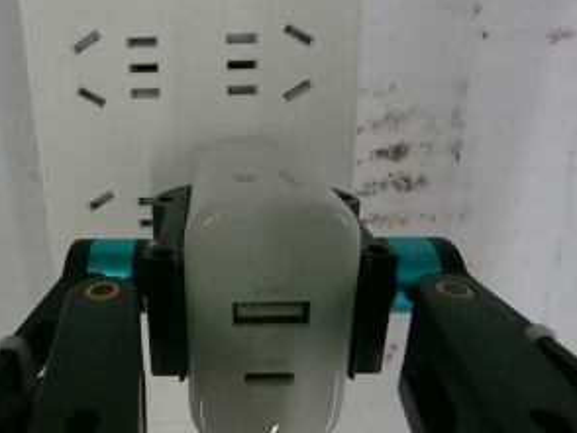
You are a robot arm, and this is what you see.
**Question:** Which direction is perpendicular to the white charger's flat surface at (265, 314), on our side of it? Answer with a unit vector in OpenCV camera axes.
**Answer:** x=0.18, y=0.33, z=-0.93

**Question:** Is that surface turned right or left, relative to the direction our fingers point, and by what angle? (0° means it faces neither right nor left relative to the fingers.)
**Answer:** 0 degrees

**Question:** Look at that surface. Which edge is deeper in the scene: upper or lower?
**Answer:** The lower edge

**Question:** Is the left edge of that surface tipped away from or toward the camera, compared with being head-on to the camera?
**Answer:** Toward the camera

